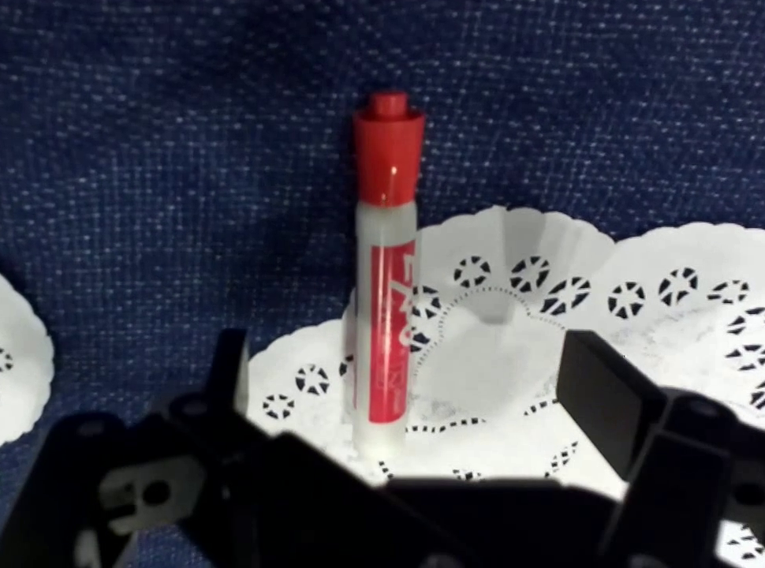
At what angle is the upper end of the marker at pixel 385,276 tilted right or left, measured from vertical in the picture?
Right by 1°
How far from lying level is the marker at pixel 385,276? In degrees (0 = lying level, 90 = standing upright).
5°
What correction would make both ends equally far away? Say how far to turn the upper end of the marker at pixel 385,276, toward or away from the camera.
Turn it away from the camera by 27°
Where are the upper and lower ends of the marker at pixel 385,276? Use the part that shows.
390,91 and 381,458
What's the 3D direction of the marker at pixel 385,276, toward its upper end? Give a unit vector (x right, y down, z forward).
(0.02, -0.90, -0.43)
